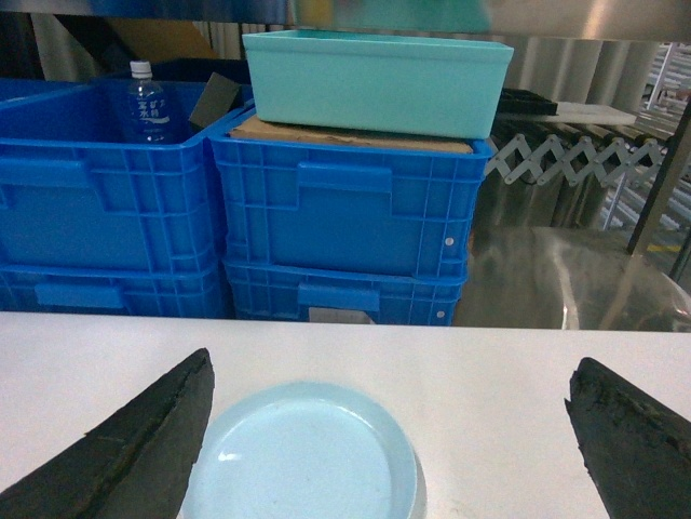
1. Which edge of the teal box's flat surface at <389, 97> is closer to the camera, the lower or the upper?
Upper
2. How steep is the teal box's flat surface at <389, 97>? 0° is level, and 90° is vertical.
83 degrees
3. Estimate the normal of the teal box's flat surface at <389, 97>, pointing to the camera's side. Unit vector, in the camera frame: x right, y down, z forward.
x=-0.18, y=0.55, z=-0.81
